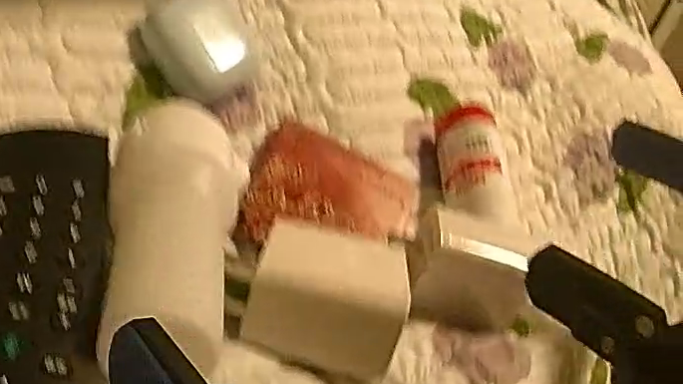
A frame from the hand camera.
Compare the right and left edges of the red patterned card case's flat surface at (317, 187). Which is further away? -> Right.
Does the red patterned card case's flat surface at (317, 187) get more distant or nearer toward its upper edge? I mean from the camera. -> More distant.
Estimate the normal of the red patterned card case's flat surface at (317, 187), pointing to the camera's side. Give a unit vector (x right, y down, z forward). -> (0.36, -0.55, -0.75)
